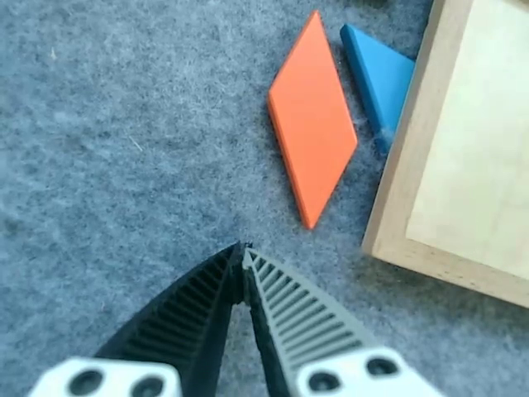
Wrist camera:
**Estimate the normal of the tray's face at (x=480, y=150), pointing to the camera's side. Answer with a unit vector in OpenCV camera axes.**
[0.02, -0.07, -1.00]

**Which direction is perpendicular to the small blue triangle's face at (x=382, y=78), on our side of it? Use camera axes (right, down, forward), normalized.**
[0.18, -0.02, -0.98]

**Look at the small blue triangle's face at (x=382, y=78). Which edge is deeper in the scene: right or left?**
Right

